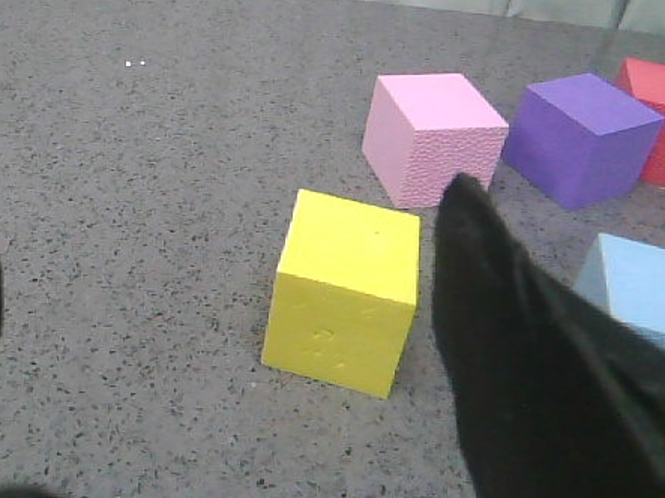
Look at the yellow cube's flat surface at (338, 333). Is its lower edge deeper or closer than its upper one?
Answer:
deeper
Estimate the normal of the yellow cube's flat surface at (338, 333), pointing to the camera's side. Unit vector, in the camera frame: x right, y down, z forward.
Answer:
x=-0.15, y=0.65, z=-0.74
